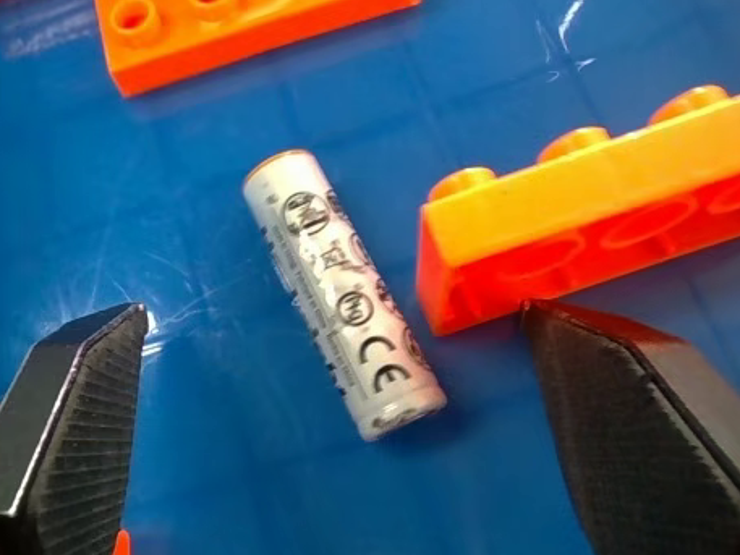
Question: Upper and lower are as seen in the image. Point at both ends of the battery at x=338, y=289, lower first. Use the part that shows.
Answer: x=408, y=423 and x=269, y=159

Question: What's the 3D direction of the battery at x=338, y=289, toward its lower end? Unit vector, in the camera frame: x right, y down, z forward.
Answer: x=0.46, y=0.85, z=-0.27

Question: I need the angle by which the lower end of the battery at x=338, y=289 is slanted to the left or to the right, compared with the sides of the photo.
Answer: Right by 28 deg.

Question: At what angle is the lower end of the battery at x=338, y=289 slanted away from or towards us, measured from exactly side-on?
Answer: Towards by 17 deg.

